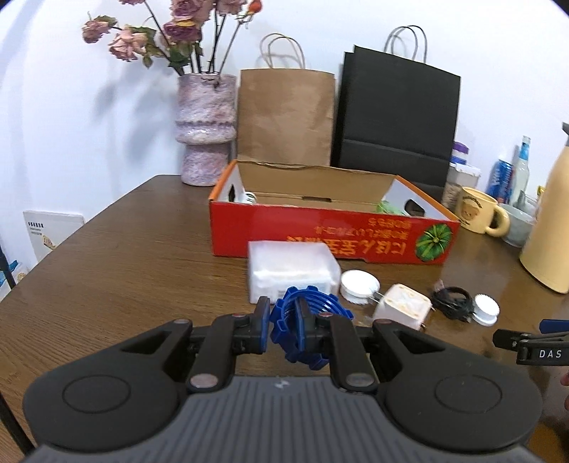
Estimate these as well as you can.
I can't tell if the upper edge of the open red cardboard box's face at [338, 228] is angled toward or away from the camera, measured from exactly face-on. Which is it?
Toward the camera
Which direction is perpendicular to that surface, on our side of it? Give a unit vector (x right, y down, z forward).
x=0.05, y=0.49, z=-0.87
